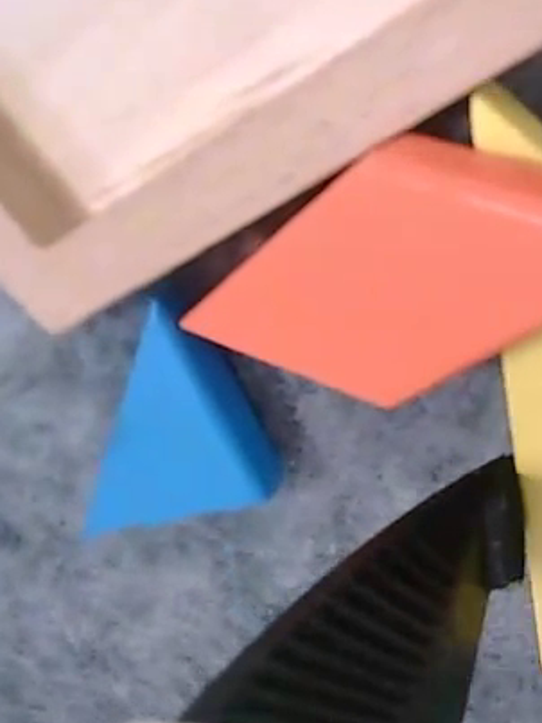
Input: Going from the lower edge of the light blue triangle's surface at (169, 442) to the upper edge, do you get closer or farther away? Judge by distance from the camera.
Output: Closer.
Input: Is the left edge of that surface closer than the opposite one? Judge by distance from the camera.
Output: No.
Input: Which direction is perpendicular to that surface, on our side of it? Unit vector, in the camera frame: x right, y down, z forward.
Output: (-0.43, 0.41, -0.80)
